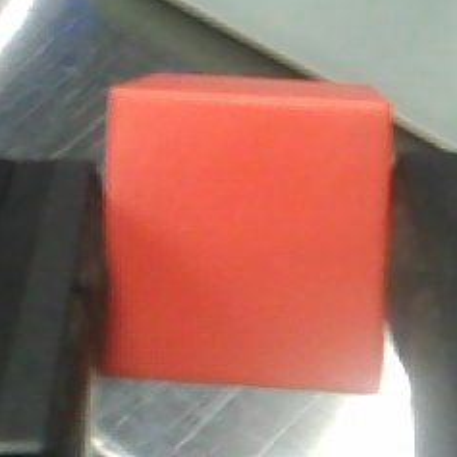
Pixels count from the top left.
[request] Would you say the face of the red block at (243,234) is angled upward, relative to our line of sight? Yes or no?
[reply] no
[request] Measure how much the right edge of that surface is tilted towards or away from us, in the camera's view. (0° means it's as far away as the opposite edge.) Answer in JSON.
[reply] {"direction": "towards", "degrees": 4}
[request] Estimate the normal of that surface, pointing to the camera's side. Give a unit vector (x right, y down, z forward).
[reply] (-0.07, 0.27, -0.96)
